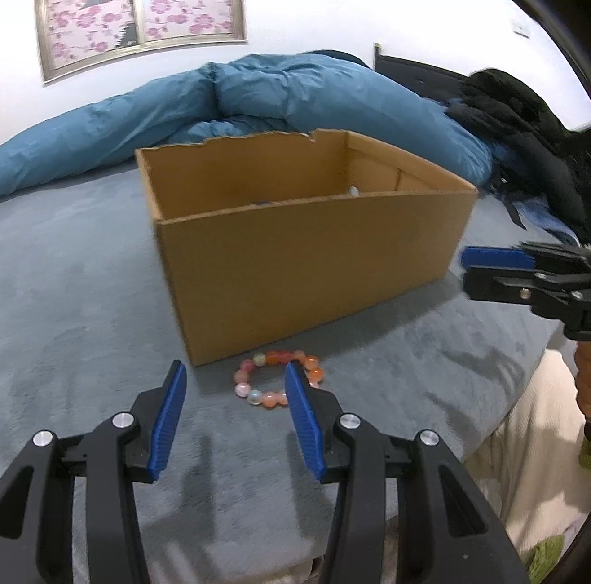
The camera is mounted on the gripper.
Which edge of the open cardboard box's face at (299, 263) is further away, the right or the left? right
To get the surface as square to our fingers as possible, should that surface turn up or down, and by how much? turn it up by 29°
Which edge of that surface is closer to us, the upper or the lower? upper
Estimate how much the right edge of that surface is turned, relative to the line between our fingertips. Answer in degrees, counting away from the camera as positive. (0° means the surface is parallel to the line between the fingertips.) 18
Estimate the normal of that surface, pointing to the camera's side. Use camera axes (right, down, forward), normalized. [0.47, 0.64, -0.61]
